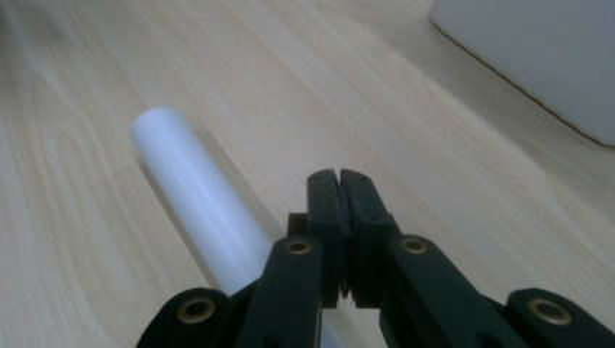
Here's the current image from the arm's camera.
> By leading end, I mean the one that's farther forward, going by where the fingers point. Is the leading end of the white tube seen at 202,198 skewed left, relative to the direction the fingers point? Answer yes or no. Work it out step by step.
Ends: upper 147,111; lower 255,279
Axis, lower to upper (right, down, forward): x=-0.60, y=-0.72, z=0.35
Fingers: x=-0.01, y=-0.31, z=0.95
Result: yes
